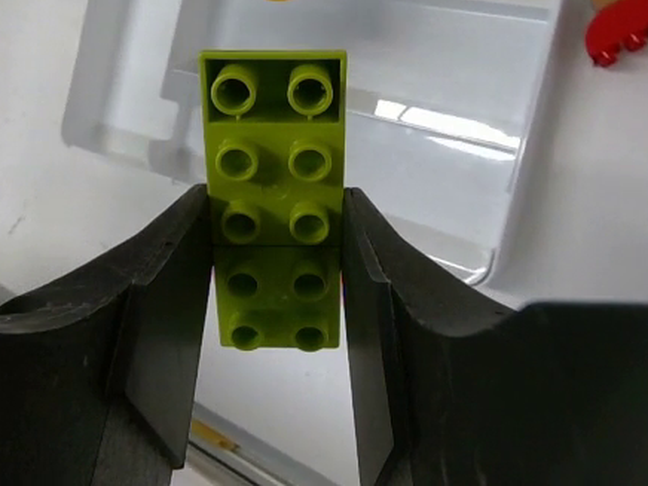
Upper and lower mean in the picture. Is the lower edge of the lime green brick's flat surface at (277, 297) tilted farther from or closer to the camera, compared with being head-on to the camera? Farther.
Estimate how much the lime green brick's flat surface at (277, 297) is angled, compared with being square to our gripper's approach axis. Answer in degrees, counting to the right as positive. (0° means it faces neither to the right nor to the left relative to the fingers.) 1
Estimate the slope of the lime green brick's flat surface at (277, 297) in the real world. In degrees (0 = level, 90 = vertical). 38°.
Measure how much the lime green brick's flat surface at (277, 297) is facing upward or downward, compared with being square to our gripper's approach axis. Up by 32°.
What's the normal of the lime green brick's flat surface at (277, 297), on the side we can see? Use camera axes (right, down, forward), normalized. x=0.05, y=0.49, z=-0.87
